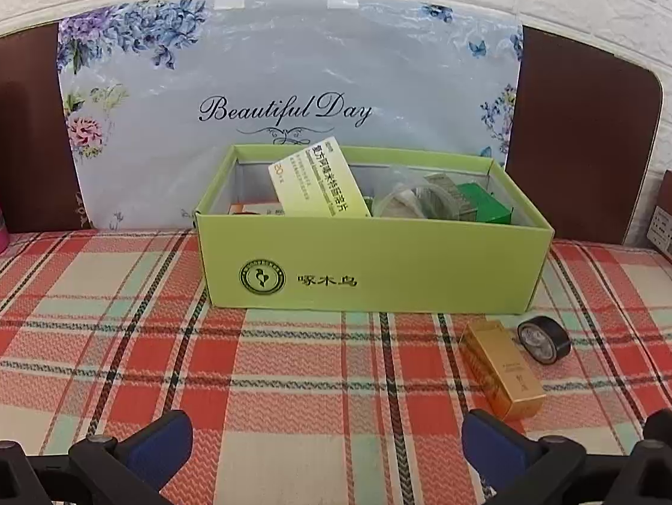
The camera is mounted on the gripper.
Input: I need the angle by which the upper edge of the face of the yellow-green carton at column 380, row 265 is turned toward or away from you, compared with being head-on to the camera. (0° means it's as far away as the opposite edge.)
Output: toward me by 35°
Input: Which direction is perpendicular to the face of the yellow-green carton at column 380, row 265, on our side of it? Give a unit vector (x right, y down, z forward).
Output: (0.02, 0.55, -0.83)
